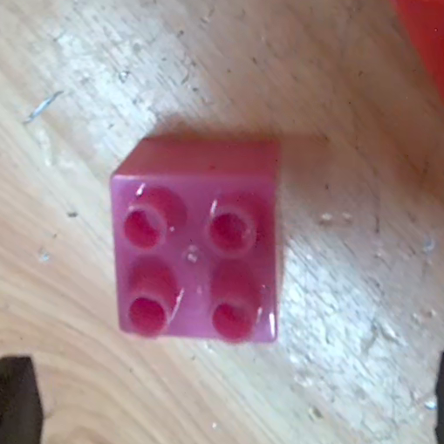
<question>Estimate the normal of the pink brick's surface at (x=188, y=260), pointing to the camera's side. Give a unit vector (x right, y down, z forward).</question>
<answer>x=-0.18, y=0.41, z=-0.90</answer>
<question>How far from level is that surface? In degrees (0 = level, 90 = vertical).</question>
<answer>2 degrees</answer>
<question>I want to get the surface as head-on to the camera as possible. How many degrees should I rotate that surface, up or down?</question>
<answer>Turn it up by 28 degrees</answer>
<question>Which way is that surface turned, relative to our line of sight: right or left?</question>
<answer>Left</answer>
